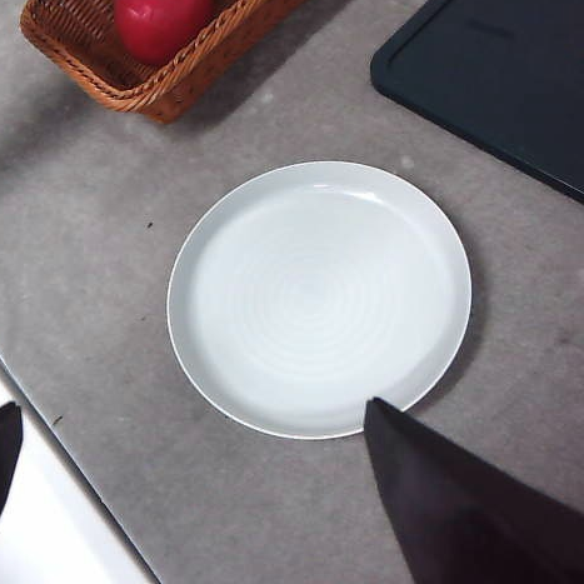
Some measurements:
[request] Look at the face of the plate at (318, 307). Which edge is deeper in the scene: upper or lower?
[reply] The upper edge
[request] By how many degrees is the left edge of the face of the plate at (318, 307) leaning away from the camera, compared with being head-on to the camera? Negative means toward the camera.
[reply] 9
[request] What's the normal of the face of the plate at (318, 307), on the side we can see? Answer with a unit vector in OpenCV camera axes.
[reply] (-0.18, -0.36, -0.92)
